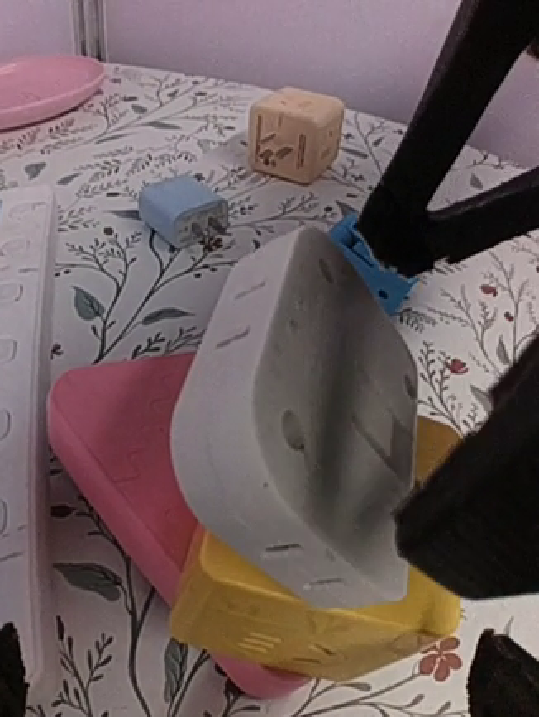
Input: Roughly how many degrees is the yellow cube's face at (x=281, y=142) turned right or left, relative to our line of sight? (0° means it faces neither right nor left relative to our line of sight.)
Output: 25° left
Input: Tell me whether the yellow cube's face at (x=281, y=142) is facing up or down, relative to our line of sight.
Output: Down
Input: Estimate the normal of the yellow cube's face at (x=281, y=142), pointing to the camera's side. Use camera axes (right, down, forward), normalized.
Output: [-0.43, 0.60, -0.68]
